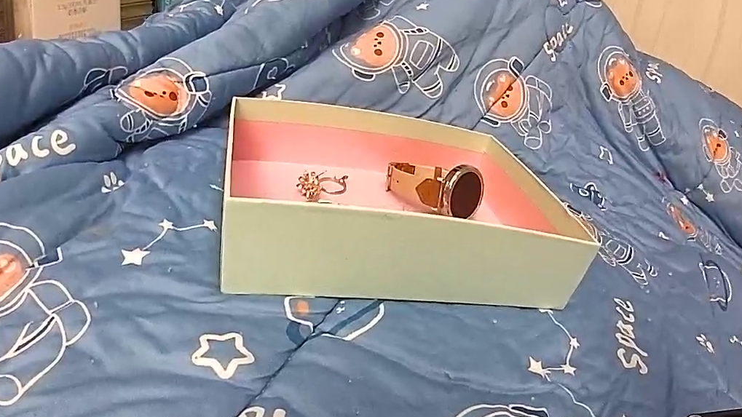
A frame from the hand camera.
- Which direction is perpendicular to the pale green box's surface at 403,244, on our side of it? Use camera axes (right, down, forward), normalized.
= x=0.23, y=0.50, z=-0.83
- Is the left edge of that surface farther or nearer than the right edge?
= nearer
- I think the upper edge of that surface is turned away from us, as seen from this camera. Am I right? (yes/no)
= no
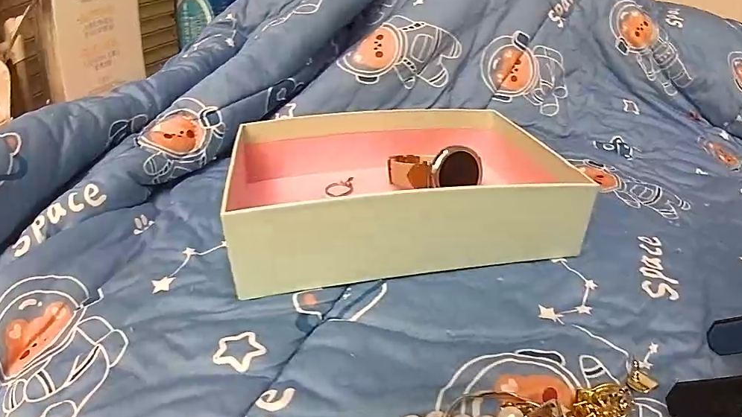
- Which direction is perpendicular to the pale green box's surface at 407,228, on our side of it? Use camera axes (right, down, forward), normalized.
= x=0.20, y=0.44, z=-0.88
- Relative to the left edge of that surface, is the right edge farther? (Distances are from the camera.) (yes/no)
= yes
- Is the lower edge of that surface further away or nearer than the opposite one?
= further away
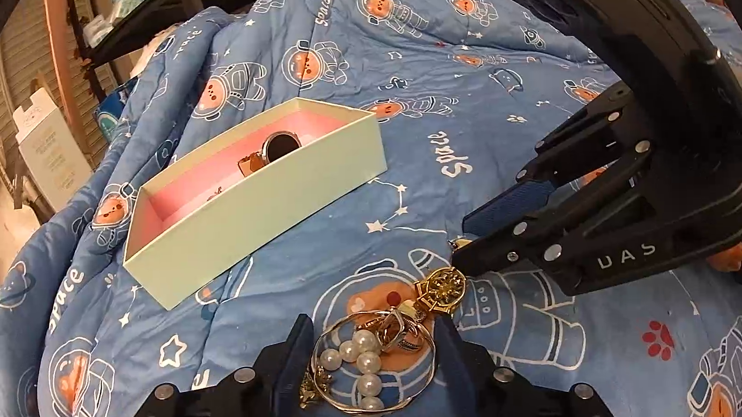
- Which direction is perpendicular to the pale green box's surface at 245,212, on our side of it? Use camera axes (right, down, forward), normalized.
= x=0.59, y=0.39, z=-0.71
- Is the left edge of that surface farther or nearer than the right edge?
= nearer
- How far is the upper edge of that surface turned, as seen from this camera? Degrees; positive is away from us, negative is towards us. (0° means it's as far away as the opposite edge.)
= -24
